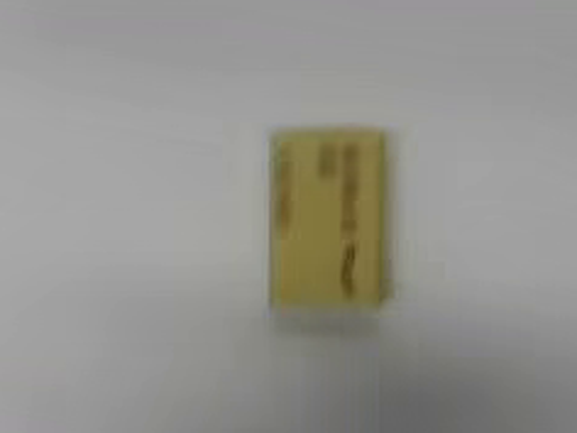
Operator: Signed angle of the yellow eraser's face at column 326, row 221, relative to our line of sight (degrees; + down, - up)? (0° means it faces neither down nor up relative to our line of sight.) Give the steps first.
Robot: Normal (right, down, forward): (-0.03, -0.10, -0.99)
Result: -5
